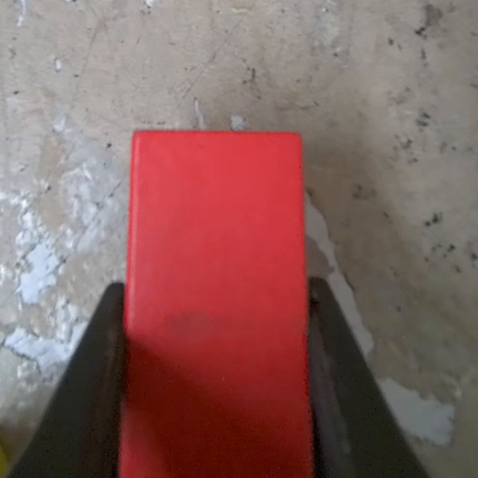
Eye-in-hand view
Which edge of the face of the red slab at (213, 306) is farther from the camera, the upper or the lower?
Lower
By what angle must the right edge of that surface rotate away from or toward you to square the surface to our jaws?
Turn it away from me by 3°
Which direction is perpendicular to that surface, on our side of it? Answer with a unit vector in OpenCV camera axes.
[0.02, 0.14, -0.99]
